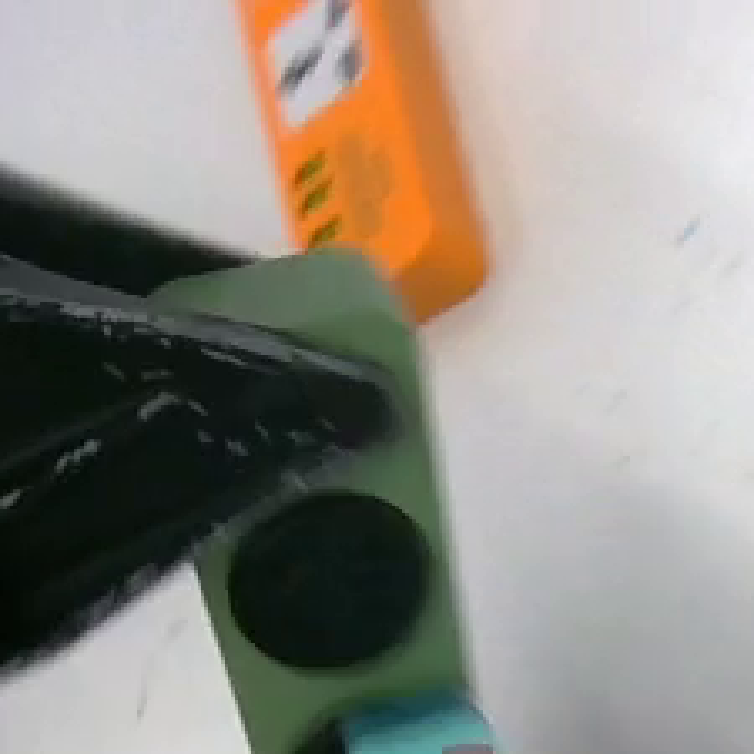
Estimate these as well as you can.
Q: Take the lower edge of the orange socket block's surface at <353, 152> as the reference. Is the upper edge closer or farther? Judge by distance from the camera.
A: Farther
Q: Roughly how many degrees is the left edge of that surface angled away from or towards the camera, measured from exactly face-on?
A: 42 deg away from the camera
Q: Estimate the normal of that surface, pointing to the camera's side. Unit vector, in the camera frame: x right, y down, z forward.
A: [-0.62, -0.23, -0.75]
